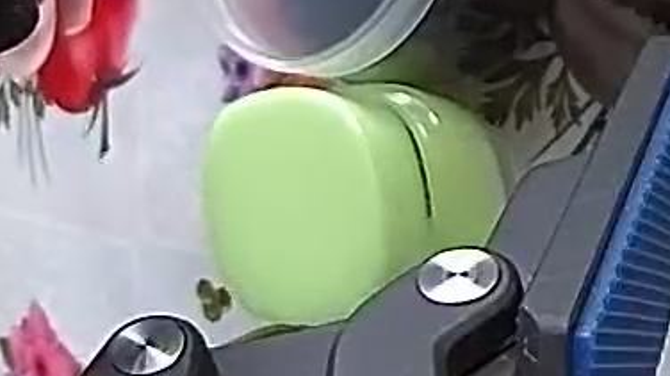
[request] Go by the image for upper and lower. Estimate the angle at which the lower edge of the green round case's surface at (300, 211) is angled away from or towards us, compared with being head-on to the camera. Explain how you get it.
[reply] Normal (right, down, forward): [-0.60, -0.01, -0.80]
Result: 0°
